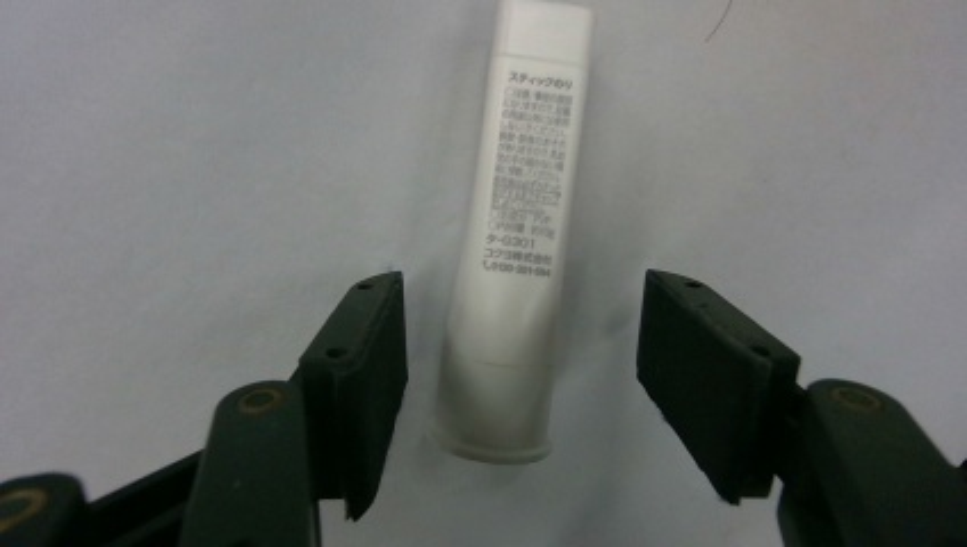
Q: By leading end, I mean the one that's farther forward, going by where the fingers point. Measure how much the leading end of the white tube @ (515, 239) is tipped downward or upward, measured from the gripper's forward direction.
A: 74° up
